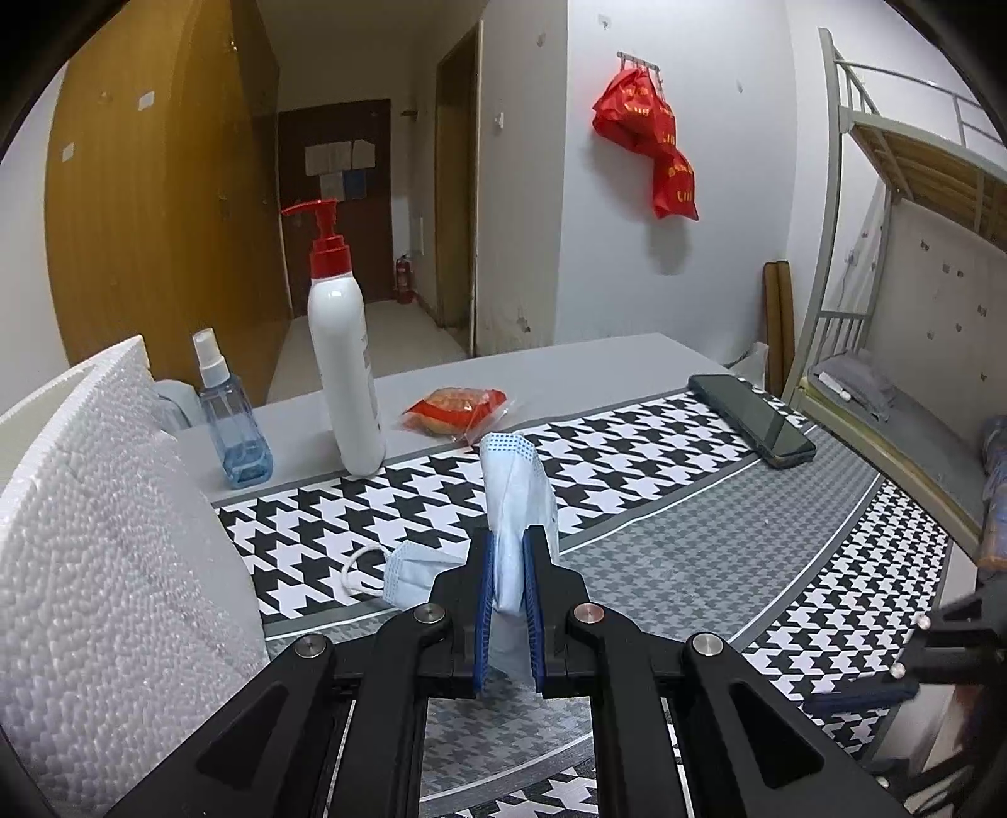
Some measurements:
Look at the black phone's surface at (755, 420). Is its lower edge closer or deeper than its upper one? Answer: closer
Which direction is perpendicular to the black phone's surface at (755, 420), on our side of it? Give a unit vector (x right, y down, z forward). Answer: [0.02, -0.85, -0.52]
